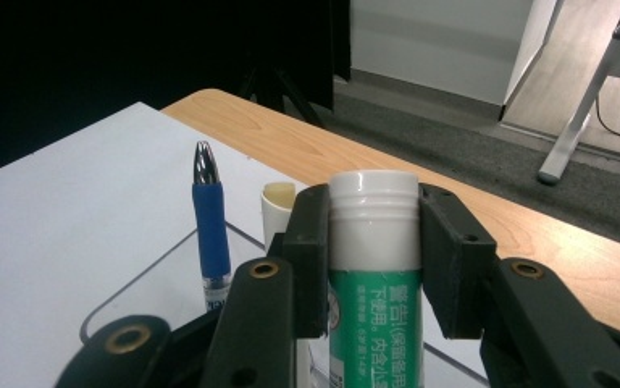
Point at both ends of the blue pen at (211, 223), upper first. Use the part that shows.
(203, 141) and (219, 307)
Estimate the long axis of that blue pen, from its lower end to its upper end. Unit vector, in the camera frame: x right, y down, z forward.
[-0.04, -0.98, -0.20]
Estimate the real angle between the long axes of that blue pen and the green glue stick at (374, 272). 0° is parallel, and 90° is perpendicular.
19°
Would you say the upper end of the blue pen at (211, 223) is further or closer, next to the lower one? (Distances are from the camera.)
closer
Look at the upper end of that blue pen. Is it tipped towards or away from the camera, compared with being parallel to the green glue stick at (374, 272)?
towards the camera
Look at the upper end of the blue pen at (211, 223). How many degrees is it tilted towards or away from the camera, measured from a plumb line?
away from the camera by 29°
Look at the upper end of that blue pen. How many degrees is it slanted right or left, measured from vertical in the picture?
left by 6°
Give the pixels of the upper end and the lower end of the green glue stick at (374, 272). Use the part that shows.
(369, 170) and (379, 387)
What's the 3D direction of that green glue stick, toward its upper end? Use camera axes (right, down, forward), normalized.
[-0.02, -0.99, 0.13]
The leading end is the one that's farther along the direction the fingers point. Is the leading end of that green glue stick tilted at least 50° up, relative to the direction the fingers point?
yep
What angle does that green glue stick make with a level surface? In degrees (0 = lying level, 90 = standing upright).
39°
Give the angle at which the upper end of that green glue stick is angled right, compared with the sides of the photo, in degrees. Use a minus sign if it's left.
-2
